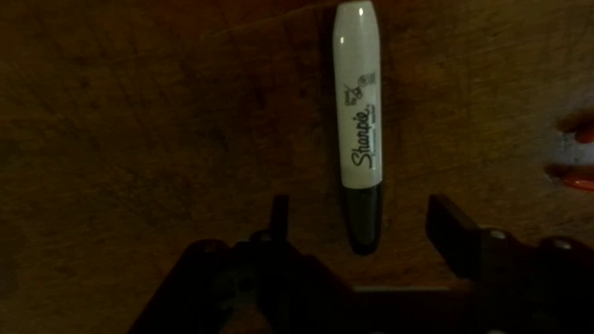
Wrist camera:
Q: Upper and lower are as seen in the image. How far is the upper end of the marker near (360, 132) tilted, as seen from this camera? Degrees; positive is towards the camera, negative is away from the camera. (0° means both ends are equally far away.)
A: 25
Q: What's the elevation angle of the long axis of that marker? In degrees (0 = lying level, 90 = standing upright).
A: 4°
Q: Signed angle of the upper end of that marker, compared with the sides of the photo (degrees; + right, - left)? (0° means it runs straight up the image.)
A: -3
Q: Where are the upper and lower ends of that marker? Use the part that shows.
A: (353, 1) and (365, 254)
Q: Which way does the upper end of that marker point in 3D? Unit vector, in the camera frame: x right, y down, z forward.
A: x=-0.13, y=-0.88, z=-0.45
